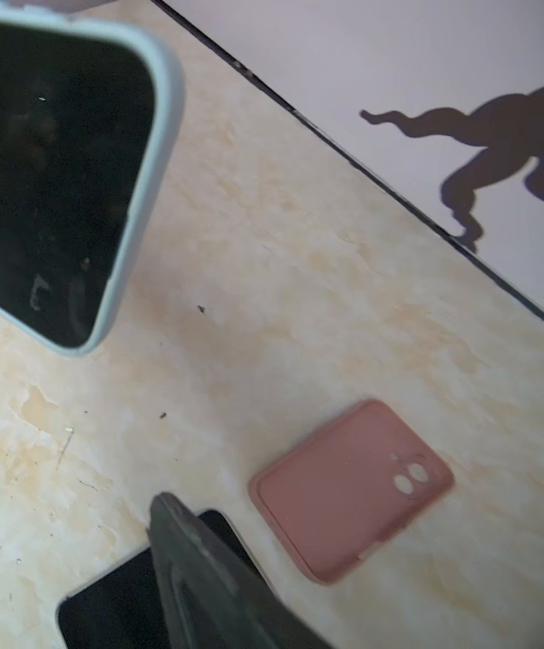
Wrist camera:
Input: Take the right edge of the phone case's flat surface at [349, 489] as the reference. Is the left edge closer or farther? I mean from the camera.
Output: Closer.
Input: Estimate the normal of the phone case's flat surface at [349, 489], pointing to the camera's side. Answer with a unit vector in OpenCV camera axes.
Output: [0.49, -0.47, -0.74]
